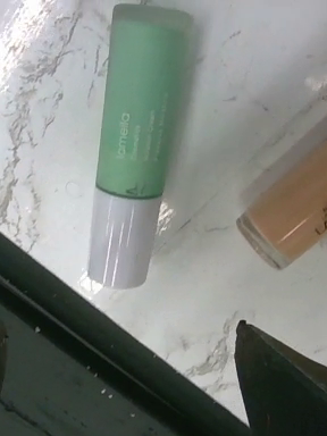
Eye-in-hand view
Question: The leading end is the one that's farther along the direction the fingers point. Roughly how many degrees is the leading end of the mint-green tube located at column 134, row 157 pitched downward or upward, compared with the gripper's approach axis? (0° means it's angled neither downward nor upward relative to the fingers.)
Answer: 68° upward

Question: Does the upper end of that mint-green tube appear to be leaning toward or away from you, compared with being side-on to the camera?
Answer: toward me

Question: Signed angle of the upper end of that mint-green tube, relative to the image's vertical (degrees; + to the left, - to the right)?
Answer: -8

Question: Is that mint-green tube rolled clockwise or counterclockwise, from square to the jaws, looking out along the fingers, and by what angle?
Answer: 9° clockwise

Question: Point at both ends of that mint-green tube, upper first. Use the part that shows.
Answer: column 156, row 6 and column 114, row 288

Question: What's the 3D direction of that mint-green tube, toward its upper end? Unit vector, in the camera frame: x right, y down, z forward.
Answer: (0.17, -0.93, -0.34)

